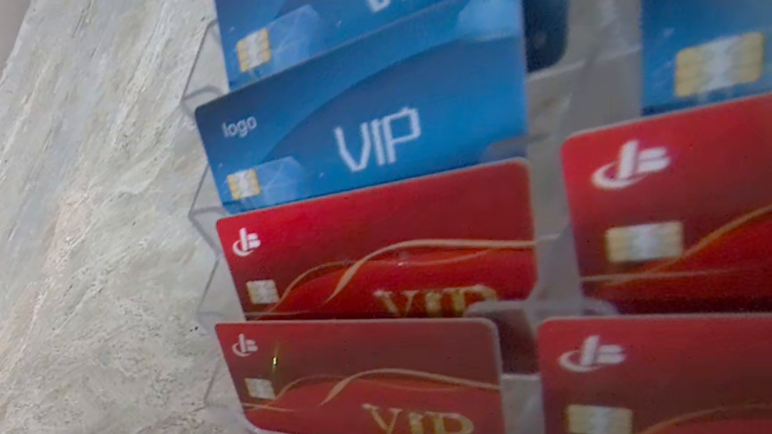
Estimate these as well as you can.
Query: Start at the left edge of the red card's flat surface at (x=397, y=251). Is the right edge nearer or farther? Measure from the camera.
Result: Nearer.
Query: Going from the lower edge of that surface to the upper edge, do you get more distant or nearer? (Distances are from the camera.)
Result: Nearer.
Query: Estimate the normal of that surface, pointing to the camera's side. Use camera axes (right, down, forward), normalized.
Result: x=-0.49, y=0.48, z=-0.73
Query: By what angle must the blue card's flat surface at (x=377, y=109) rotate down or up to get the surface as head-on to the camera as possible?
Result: Turn it 27° up.
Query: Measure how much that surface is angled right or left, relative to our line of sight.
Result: 33° left.
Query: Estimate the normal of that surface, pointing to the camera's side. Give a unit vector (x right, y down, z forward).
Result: x=-0.50, y=0.45, z=-0.74
